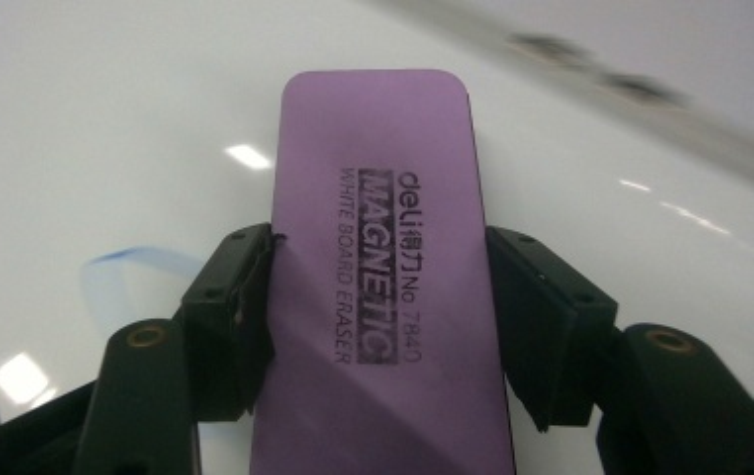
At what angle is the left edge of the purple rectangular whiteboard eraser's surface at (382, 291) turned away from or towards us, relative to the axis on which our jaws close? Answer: 3 degrees away from us
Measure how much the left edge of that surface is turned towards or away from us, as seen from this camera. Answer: 3 degrees towards us
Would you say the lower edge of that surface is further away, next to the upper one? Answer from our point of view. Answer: no
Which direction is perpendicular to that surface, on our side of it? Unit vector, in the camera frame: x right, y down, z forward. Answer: x=0.04, y=-0.34, z=-0.94
